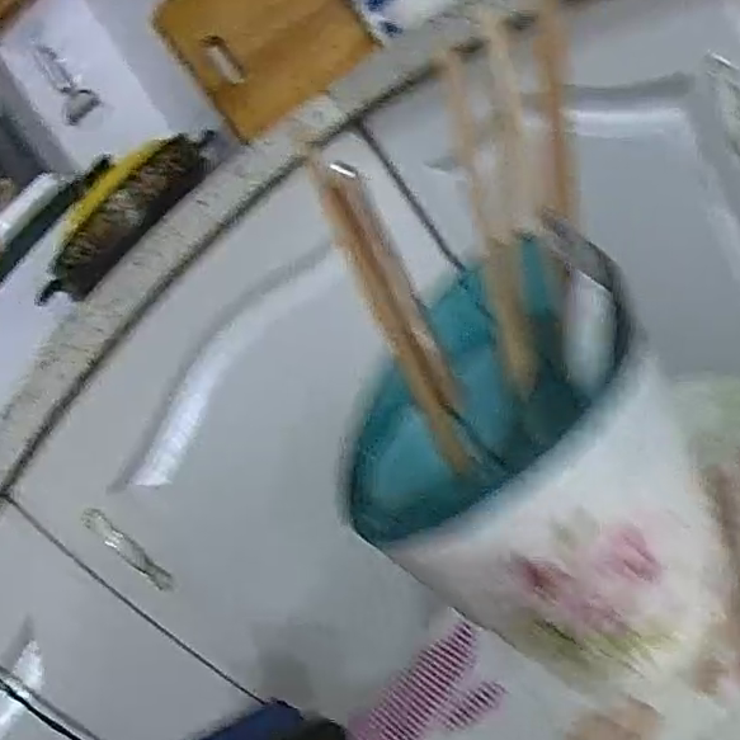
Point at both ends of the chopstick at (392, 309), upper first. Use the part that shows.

(320, 148) and (472, 469)

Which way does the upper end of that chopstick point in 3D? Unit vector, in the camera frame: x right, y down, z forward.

x=-0.48, y=-0.88, z=0.02

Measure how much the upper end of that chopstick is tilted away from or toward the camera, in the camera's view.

4° away

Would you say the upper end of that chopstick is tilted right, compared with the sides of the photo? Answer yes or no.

no

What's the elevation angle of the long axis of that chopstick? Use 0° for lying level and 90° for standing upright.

69°

